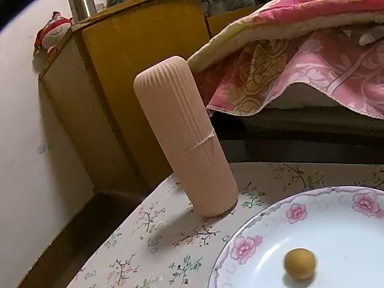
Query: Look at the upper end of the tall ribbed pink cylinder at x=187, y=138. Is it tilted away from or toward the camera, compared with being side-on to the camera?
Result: Toward.
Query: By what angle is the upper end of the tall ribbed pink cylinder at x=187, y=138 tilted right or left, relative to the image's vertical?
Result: Left by 25°.
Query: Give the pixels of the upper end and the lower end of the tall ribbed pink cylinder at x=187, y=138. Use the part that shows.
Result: x=155, y=64 and x=223, y=213
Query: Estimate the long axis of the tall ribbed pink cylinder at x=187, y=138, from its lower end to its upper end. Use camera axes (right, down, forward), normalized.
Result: x=-0.42, y=-0.85, z=-0.33
